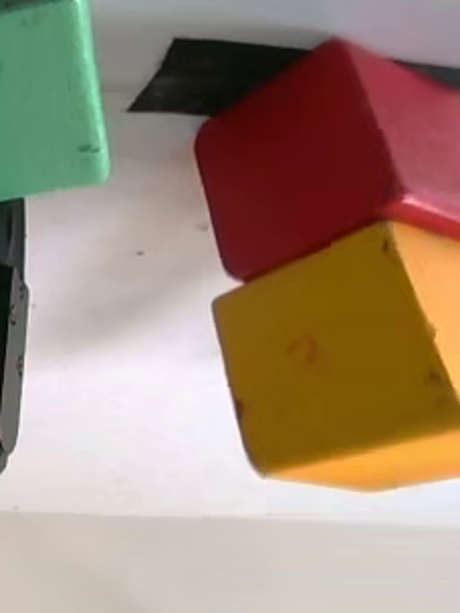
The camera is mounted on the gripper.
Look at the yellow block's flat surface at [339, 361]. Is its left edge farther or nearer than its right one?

farther

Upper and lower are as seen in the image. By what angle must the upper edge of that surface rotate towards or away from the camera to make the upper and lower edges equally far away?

turn it 5 deg towards the camera

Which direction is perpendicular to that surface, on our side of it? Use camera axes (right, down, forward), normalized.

(-0.65, -0.11, -0.75)

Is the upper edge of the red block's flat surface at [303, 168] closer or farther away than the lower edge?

farther away

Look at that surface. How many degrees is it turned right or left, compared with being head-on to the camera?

39 deg left

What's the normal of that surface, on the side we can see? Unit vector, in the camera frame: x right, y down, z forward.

(-0.65, -0.17, -0.74)

